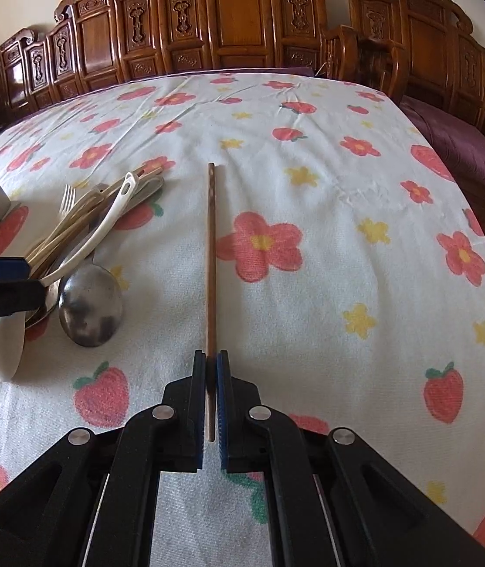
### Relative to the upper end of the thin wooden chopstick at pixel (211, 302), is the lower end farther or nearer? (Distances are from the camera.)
Nearer.

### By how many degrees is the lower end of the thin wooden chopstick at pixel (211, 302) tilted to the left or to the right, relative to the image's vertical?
0 deg.

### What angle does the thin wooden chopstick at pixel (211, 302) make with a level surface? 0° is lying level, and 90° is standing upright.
1 deg.

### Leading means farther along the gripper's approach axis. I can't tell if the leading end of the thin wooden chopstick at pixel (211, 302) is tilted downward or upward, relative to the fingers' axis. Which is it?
Up.

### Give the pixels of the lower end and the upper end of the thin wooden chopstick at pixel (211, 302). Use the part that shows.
(211, 442) and (211, 162)

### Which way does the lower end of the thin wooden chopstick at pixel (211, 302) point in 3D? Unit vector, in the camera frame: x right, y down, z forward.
(0.06, 0.83, -0.56)

